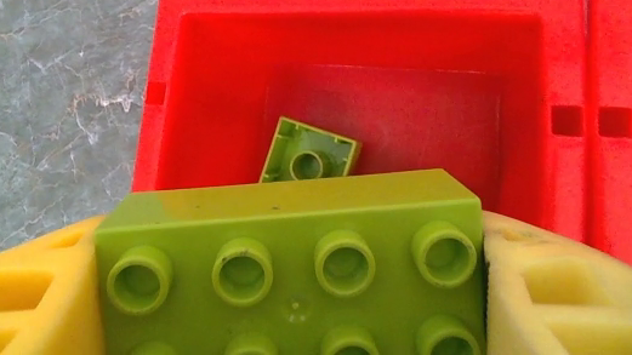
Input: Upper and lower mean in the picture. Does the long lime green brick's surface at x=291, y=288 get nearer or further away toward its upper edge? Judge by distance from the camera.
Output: nearer
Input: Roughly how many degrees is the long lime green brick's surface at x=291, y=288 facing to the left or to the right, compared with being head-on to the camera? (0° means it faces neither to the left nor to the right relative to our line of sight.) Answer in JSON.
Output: {"direction": "right", "degrees": 1}
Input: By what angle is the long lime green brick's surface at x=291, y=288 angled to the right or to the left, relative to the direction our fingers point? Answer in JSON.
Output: {"direction": "right", "degrees": 2}
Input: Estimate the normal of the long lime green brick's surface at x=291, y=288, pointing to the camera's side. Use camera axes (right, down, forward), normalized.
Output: (0.06, 0.26, -0.96)
